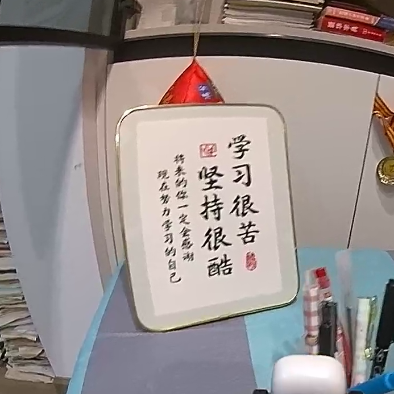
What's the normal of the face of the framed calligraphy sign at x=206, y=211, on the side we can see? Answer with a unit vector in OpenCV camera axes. x=0.18, y=-0.15, z=-0.97
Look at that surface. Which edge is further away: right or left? the right edge
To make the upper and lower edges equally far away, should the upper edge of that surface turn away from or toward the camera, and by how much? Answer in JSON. {"turn": "toward", "degrees": 6}
